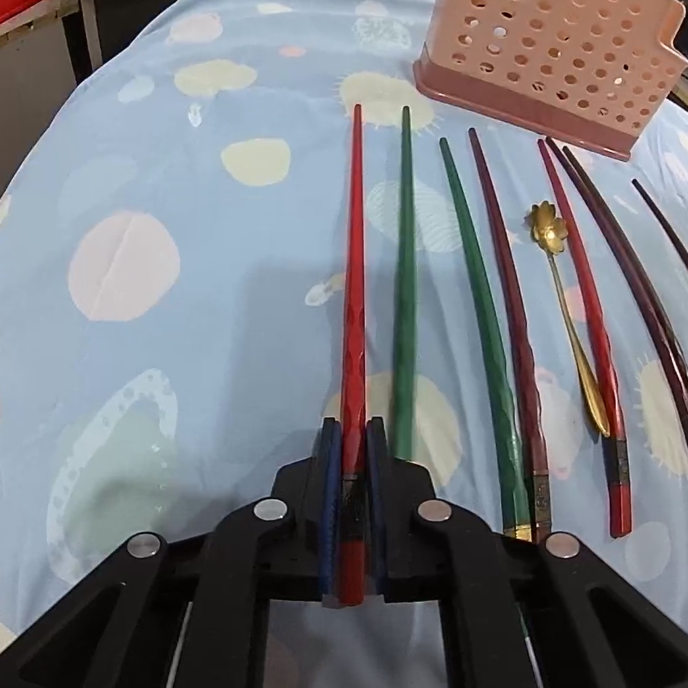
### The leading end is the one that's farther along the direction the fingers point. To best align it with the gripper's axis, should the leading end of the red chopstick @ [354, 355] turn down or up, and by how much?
Turn it 41° down

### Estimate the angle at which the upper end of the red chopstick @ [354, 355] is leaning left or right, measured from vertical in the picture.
0°

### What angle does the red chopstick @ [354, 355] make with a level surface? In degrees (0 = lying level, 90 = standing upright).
4°

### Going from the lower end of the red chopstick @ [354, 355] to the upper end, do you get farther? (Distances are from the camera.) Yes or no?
Yes

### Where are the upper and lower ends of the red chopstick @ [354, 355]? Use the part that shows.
[356, 104] and [352, 604]

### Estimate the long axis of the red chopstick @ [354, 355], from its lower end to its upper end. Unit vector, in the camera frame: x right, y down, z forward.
(0.02, -0.86, 0.51)

